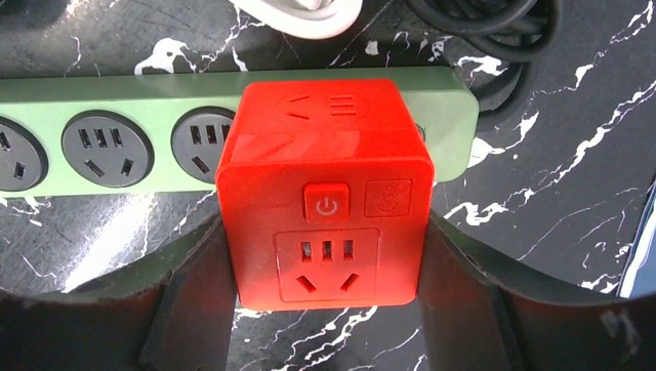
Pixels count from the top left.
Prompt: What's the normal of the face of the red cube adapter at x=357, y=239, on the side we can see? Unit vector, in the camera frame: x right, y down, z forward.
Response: [0.05, 0.56, -0.83]

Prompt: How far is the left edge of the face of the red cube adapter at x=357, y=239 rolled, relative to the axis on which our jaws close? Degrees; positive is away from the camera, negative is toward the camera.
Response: -3

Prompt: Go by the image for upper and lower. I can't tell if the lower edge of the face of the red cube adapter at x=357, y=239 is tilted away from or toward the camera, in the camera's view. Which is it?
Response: away

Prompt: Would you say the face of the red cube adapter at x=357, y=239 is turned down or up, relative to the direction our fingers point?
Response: up

